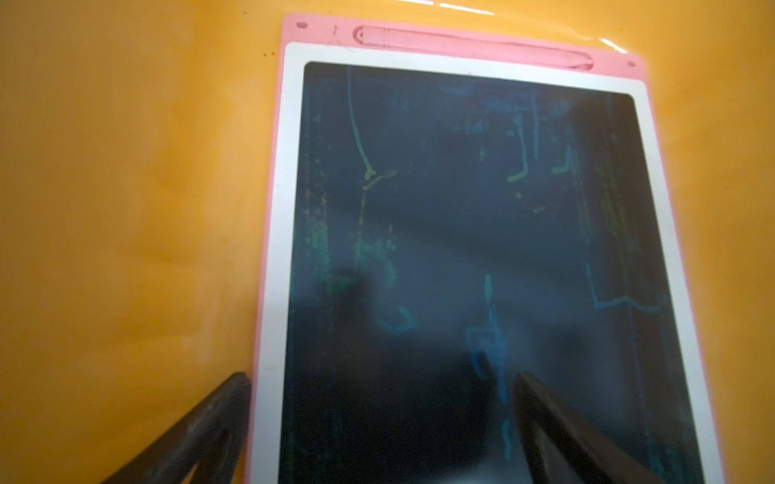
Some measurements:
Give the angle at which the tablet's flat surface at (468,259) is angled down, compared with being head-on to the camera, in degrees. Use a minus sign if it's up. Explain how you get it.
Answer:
Normal (right, down, forward): (0.15, -0.14, -0.98)
Result: -5
